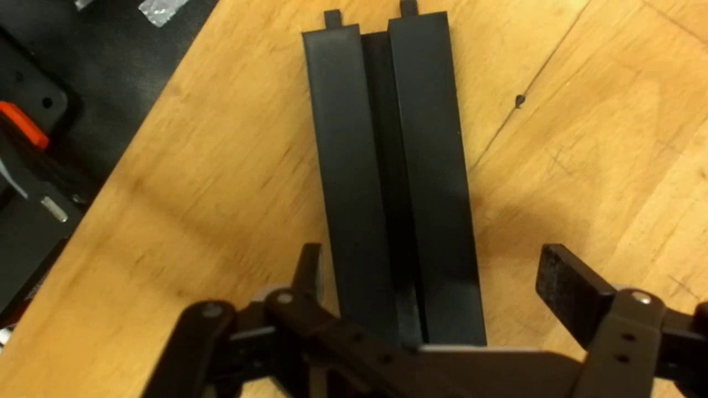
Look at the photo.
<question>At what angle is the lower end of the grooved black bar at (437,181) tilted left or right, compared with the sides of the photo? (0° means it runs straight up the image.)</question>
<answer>7 degrees right</answer>
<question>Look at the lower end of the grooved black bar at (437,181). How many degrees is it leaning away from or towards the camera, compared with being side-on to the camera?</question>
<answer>1 degree away from the camera</answer>
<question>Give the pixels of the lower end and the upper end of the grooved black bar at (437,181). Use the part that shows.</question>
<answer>(457,345) and (418,14)</answer>
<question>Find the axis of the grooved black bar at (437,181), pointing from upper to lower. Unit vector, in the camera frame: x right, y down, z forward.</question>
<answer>[0.13, 0.99, 0.03]</answer>
